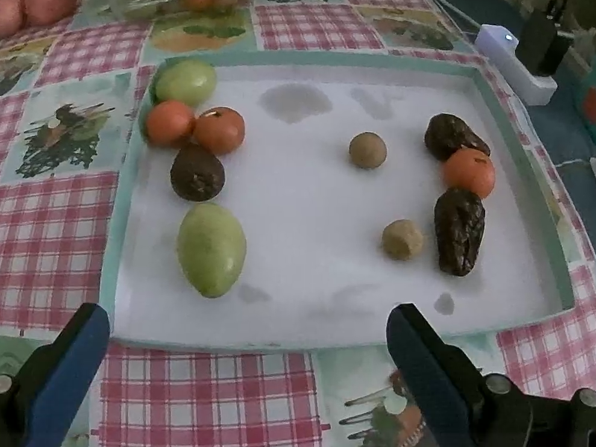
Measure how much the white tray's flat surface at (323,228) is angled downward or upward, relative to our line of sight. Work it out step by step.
Normal (right, down, forward): [0.08, -0.48, -0.87]
Result: Upward by 28°

